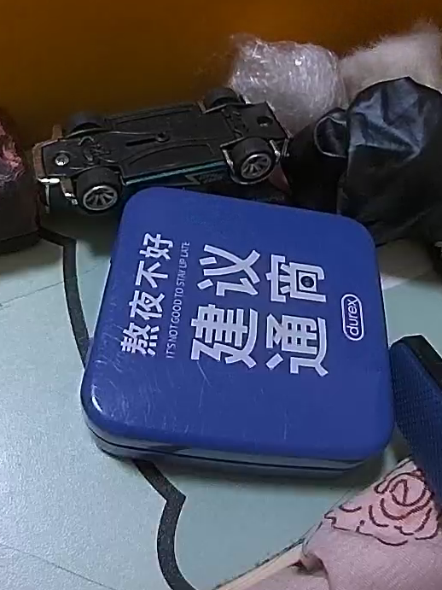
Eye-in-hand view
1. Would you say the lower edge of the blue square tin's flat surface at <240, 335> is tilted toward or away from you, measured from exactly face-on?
toward
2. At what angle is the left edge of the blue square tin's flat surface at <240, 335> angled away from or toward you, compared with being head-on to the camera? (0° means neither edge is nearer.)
13 degrees toward
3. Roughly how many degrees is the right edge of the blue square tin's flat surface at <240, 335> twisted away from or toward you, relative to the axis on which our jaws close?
4 degrees away
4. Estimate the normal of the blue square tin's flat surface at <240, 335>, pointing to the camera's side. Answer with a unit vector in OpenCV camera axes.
(0.16, -0.50, -0.85)
